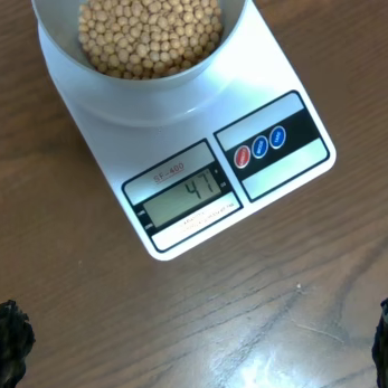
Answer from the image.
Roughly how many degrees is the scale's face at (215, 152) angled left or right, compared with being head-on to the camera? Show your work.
Normal (right, down, forward): [0.05, -0.01, -1.00]
Result: right by 6°
